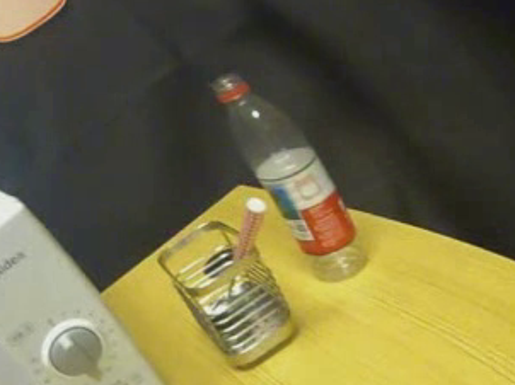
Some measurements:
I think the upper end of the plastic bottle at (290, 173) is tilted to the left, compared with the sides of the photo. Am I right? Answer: Yes.
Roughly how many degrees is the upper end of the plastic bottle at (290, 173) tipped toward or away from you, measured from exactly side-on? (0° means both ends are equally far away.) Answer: 12 degrees toward.
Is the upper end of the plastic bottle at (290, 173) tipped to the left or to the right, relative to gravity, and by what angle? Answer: 4 degrees left.
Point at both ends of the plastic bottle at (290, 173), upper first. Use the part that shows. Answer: (220, 76) and (347, 276)
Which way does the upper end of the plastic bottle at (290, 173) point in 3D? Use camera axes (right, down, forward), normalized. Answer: (-0.47, -0.86, -0.20)
